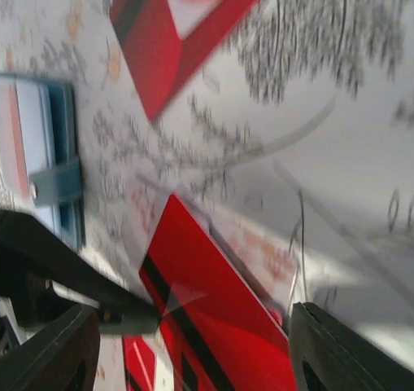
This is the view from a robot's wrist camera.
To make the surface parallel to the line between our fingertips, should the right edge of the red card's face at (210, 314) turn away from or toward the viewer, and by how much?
turn it away from the viewer by 49 degrees

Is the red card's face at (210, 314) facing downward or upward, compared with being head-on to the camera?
down

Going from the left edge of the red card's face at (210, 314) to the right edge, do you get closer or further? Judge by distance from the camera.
closer

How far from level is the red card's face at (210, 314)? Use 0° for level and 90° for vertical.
2 degrees

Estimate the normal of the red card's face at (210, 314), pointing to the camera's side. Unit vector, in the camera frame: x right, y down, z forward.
x=-0.75, y=0.16, z=-0.64

